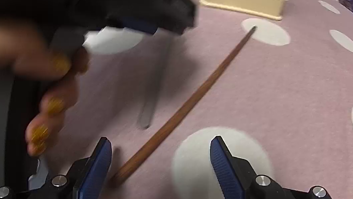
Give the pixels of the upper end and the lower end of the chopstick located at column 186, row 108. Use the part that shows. column 256, row 26 and column 112, row 185
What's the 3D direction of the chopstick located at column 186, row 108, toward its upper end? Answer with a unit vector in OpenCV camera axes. x=0.59, y=-0.60, z=0.55
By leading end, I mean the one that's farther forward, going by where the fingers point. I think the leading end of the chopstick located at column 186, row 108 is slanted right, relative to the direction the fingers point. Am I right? yes
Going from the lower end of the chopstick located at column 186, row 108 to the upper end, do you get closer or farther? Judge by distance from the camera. farther
